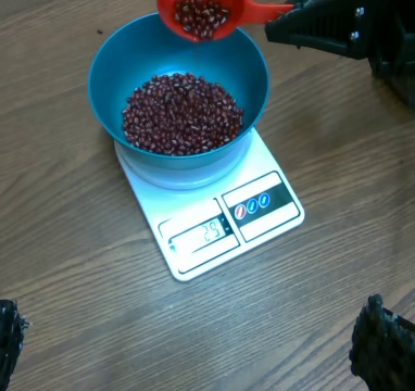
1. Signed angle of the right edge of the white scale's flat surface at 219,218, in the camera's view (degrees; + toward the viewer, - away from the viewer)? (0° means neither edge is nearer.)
-7
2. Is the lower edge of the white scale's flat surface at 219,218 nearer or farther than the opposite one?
Nearer
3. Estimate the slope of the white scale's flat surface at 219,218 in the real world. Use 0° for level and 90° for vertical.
7 deg
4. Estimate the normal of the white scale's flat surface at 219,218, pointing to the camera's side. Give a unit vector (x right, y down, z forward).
[0.09, -0.27, -0.96]
